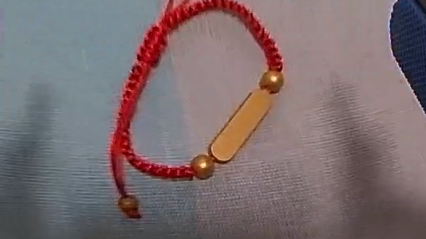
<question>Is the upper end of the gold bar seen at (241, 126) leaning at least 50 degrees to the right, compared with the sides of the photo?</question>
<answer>no</answer>
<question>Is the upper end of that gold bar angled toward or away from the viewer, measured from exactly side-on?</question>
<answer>away</answer>
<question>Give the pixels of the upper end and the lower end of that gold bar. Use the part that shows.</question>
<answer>(267, 91) and (214, 160)</answer>
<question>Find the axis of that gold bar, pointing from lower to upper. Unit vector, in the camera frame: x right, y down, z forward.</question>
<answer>x=0.60, y=-0.78, z=0.19</answer>
